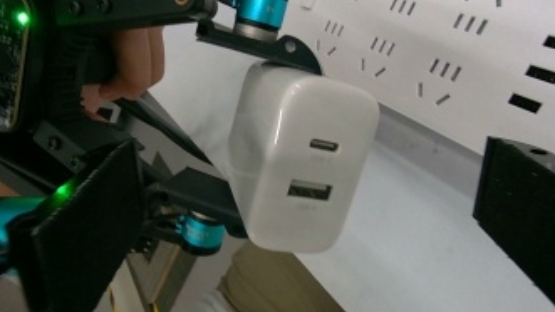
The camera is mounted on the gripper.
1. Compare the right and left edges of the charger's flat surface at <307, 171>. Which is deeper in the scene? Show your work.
Normal (right, down, forward): (0.18, 0.33, -0.92)
Result: the right edge
